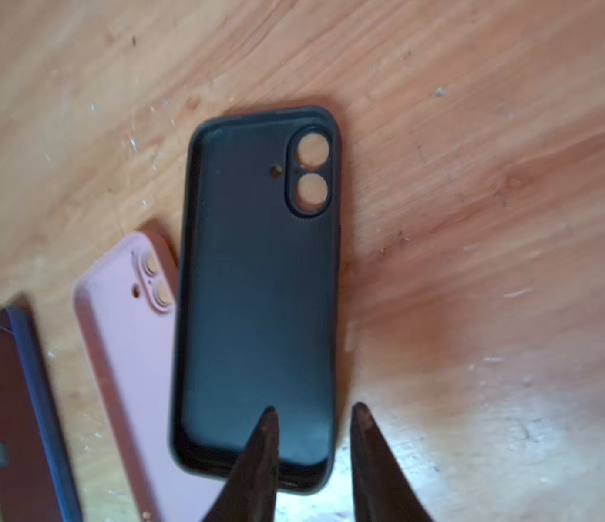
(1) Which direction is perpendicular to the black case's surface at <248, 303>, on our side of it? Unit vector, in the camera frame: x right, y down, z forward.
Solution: (-0.28, -0.04, -0.96)
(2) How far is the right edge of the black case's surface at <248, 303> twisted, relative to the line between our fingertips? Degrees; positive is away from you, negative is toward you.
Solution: -13
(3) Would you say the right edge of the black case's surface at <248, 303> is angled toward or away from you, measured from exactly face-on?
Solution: Toward me.
